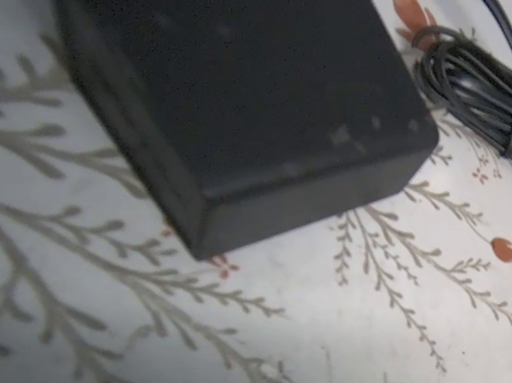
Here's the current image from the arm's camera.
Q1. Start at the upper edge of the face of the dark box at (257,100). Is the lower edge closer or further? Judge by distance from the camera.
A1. closer

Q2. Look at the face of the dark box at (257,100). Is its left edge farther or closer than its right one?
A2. closer

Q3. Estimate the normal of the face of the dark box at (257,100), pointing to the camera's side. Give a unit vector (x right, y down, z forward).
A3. [0.17, -0.45, -0.87]

